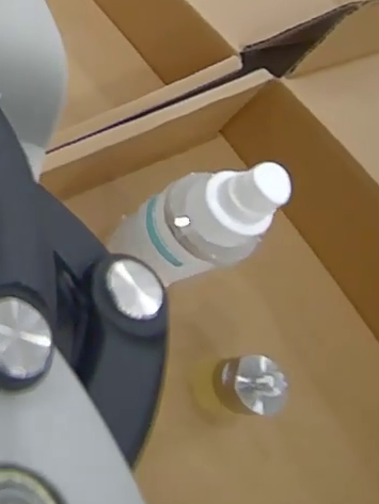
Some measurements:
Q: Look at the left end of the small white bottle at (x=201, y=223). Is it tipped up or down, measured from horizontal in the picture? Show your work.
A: Ends: left (x=116, y=262); right (x=291, y=178)
Result: down
